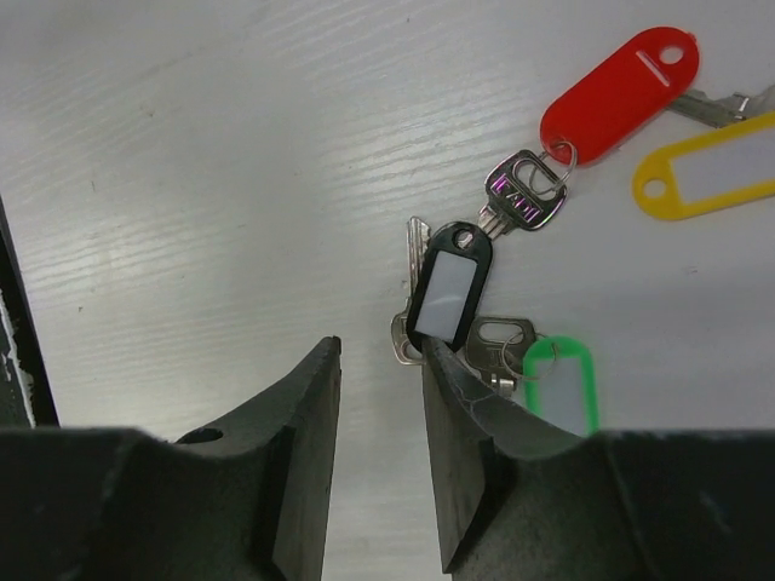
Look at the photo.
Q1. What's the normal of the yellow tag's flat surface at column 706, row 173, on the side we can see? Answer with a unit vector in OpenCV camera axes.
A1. (-0.34, 0.14, -0.93)

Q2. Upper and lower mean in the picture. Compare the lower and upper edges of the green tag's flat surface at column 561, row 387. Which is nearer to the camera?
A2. The upper edge.

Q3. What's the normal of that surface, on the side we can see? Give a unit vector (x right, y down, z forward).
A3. (-0.29, 0.13, -0.95)

